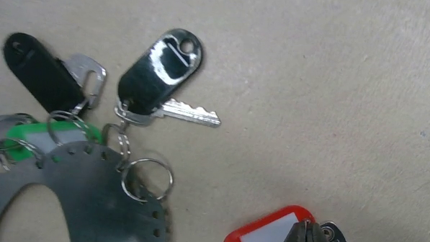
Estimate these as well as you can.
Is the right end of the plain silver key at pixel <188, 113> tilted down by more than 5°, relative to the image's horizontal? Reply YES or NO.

YES

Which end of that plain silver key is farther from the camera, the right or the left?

The left end.

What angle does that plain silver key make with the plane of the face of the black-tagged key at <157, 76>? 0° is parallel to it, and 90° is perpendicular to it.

0°.

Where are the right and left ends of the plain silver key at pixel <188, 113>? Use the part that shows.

<221, 121> and <152, 104>

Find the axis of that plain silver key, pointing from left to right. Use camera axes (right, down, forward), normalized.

[0.92, 0.21, -0.33]

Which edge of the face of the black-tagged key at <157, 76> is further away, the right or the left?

The left edge.

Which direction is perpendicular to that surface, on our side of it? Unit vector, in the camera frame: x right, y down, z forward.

[-0.33, -0.04, -0.94]

